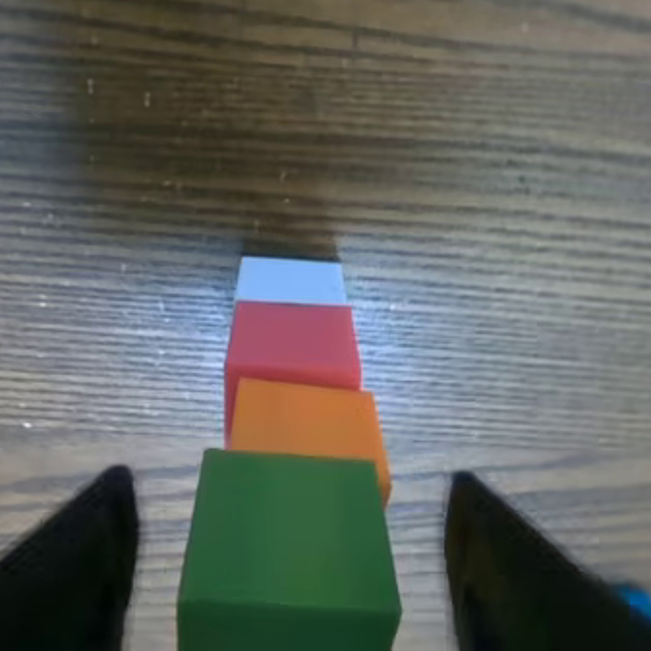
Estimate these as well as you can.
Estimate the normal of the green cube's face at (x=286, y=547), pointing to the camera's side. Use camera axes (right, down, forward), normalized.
x=0.08, y=-0.83, z=-0.56
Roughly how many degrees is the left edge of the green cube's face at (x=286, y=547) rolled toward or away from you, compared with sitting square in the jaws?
Toward me by 2°
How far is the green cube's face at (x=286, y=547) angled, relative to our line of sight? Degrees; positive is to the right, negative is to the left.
3
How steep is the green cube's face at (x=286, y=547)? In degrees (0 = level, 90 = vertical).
83°
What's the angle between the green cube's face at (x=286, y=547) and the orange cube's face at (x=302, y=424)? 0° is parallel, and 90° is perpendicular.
4°
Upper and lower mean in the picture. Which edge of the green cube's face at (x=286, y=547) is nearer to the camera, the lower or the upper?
The lower edge
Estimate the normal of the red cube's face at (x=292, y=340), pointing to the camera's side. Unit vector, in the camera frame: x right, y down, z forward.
x=0.07, y=-0.86, z=-0.50
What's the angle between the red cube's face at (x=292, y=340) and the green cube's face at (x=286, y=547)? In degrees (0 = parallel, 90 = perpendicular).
4°
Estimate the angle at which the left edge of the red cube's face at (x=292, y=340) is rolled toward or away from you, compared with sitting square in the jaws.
Toward me by 1°
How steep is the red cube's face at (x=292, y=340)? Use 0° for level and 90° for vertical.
87°
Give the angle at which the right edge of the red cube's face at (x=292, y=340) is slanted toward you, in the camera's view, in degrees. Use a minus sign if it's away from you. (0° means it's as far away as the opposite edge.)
-5
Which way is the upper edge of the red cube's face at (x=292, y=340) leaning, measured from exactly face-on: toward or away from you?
Away from me
